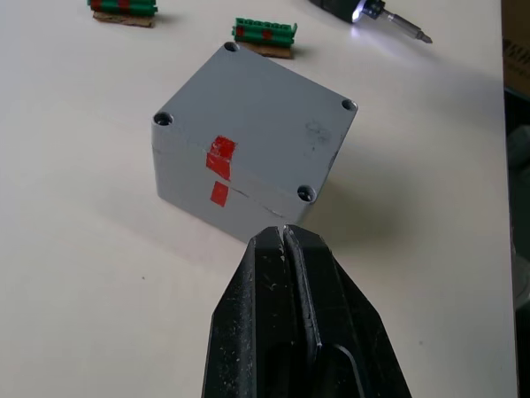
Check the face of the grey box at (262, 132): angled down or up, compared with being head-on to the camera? Up.
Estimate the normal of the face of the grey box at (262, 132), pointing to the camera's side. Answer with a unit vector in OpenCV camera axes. [0.23, -0.55, -0.81]
